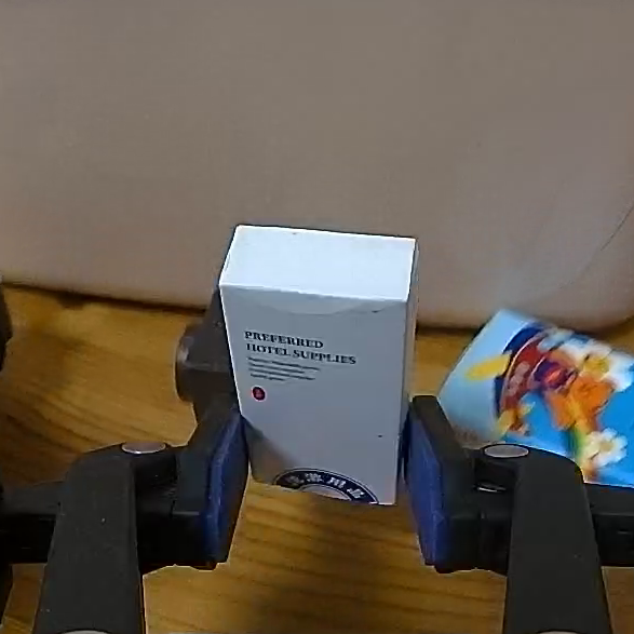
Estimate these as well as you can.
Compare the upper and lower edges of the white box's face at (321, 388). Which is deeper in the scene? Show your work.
Normal (right, down, forward): x=-0.17, y=0.65, z=-0.74
Result: lower
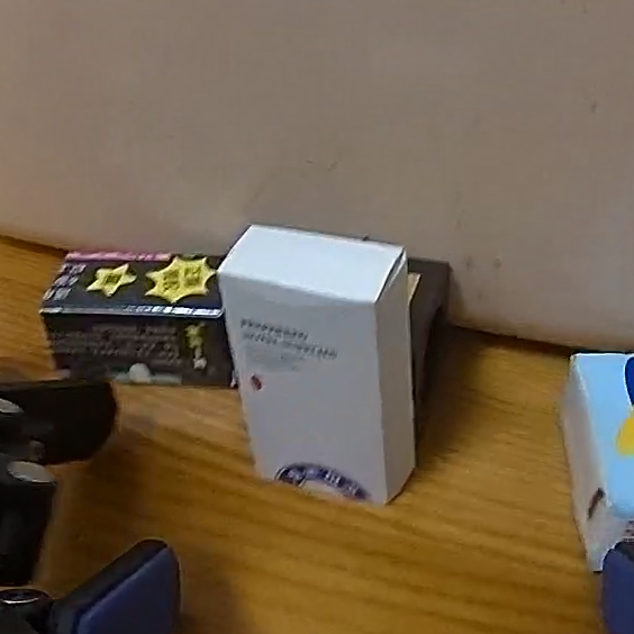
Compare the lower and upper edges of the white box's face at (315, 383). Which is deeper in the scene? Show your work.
Normal (right, down, forward): x=-0.35, y=0.64, z=-0.69
Result: lower
